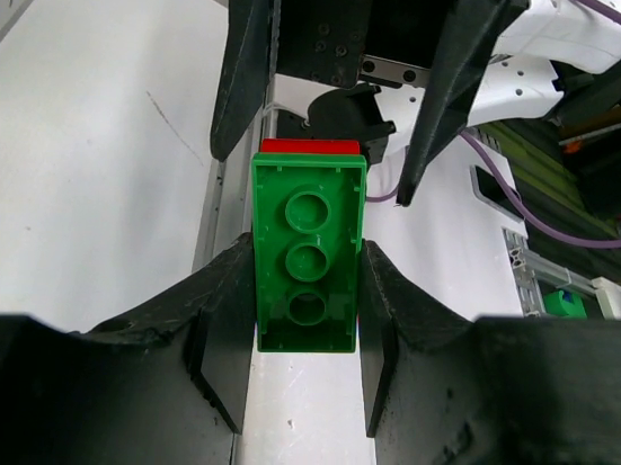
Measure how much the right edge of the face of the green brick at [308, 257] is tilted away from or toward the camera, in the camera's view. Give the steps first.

Normal (right, down, forward): x=0.02, y=0.34, z=-0.94
Result: 1° away

